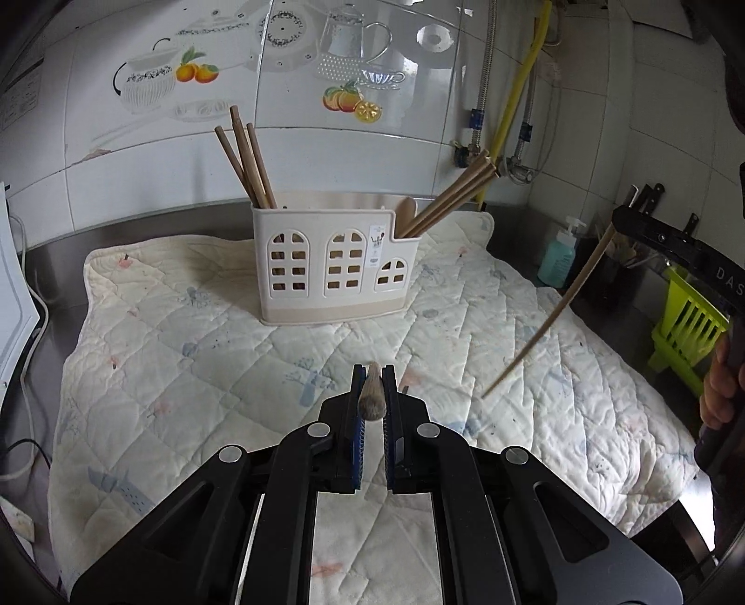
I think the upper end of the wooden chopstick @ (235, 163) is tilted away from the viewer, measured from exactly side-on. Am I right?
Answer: No
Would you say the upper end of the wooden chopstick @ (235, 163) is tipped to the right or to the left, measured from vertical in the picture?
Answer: Left
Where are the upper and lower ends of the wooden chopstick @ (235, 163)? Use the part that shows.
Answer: (217, 126) and (254, 201)
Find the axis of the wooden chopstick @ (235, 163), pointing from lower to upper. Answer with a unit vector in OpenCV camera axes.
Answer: [-0.20, -0.60, -0.78]
